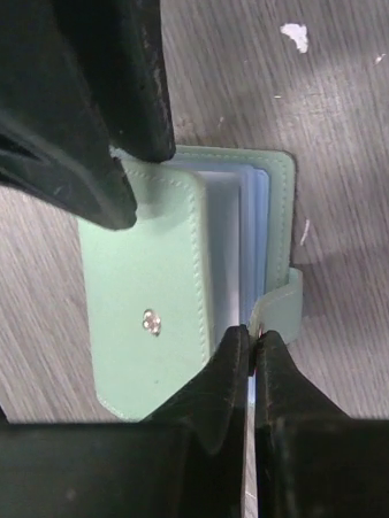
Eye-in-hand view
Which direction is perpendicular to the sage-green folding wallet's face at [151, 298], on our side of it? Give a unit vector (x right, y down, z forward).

x=-0.65, y=0.32, z=-0.69

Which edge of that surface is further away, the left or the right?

Left

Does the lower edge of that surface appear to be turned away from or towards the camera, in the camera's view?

Away

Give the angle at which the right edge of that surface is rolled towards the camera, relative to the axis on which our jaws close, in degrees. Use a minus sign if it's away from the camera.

34

